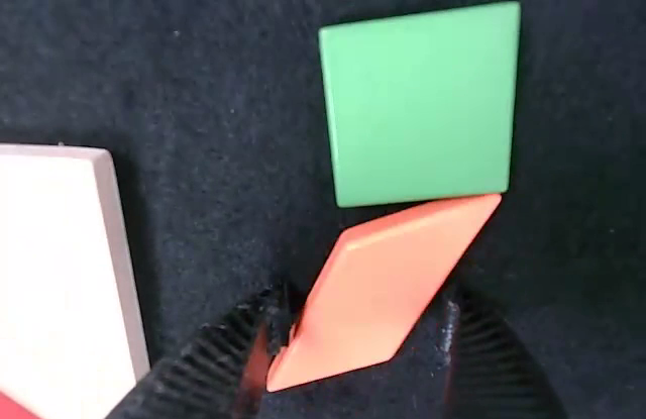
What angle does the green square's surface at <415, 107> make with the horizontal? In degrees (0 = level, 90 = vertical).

1 deg

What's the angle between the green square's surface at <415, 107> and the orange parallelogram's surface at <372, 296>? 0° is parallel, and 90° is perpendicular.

7 deg

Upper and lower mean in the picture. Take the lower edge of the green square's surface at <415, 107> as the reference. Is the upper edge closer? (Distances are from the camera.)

yes

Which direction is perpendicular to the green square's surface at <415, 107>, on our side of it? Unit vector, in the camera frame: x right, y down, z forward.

x=-0.04, y=0.38, z=-0.92

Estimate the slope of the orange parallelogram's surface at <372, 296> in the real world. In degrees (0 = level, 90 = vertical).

6 deg

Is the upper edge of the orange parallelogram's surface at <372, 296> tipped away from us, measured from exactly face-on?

no

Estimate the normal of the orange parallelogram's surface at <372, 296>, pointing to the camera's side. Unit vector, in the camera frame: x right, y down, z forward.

x=0.02, y=0.48, z=-0.88

